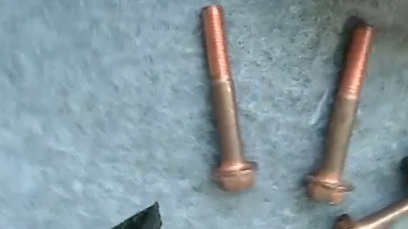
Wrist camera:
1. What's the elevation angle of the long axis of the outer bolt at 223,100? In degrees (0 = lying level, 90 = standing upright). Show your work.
Ends: lower 237,191; upper 209,5
Axis, upper to lower (right, down, forward): x=0.16, y=0.98, z=0.12
Up: x=0.04, y=0.17, z=-0.98
Result: 3°
